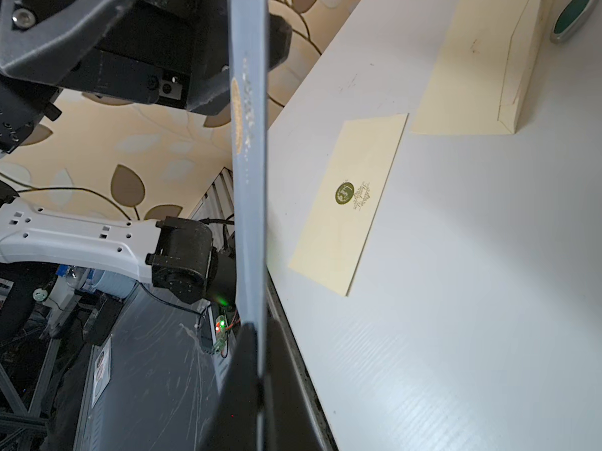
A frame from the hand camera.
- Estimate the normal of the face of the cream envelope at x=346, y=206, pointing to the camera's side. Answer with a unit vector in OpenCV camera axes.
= [-0.70, -0.38, -0.61]
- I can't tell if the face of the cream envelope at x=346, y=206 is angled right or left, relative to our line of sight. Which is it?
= Left.
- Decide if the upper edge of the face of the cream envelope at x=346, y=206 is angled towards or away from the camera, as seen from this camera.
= Away.
